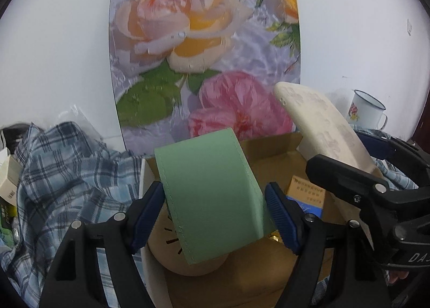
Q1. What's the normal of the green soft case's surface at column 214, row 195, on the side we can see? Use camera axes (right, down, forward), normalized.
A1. (0.07, -0.44, -0.90)

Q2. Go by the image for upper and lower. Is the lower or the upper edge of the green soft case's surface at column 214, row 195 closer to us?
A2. The lower edge

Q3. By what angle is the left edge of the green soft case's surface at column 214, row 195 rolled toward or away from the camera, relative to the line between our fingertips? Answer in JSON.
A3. {"direction": "toward", "degrees": 3}

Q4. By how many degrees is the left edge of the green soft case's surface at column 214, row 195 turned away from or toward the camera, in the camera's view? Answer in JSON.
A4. {"direction": "toward", "degrees": 4}

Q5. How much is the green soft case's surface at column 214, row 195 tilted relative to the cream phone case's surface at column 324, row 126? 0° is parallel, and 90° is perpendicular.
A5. 9°

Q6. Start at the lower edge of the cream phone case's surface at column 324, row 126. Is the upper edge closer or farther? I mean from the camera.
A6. Farther

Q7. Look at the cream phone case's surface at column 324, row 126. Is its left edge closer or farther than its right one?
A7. Closer

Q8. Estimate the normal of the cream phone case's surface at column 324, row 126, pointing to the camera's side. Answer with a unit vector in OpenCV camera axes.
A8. (0.21, -0.50, -0.84)

